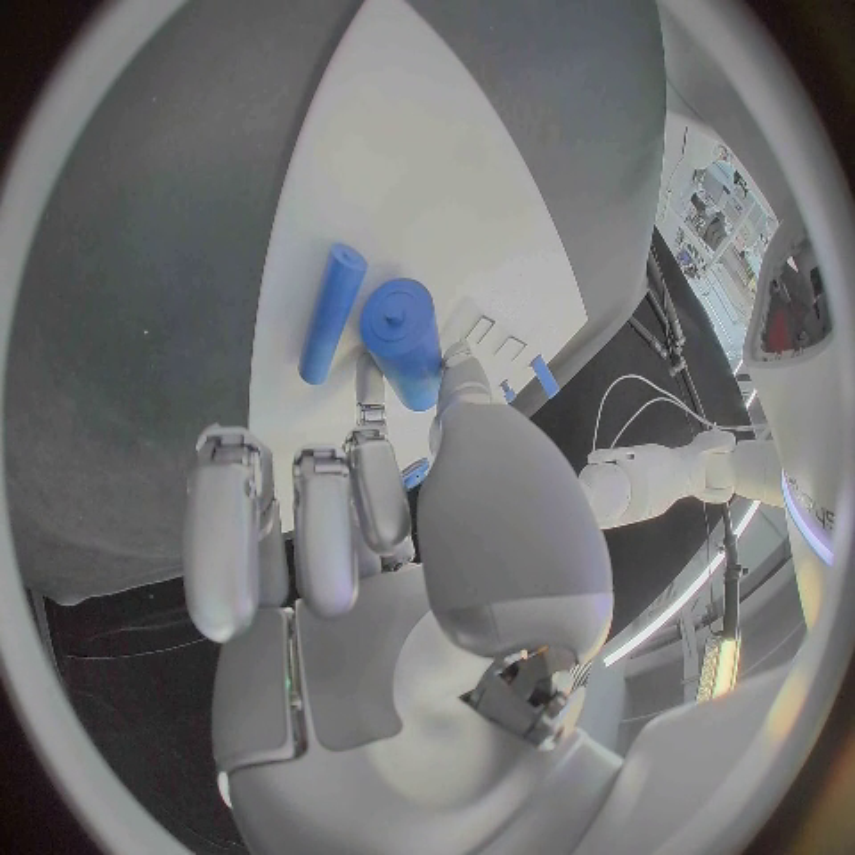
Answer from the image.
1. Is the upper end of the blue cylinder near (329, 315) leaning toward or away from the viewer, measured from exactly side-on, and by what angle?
toward the viewer by 36 deg
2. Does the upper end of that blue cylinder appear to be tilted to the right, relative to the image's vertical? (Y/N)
Y
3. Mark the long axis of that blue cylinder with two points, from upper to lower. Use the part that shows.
(354, 249) and (308, 382)
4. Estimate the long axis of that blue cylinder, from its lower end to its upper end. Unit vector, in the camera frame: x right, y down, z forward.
x=0.57, y=-0.55, z=-0.62
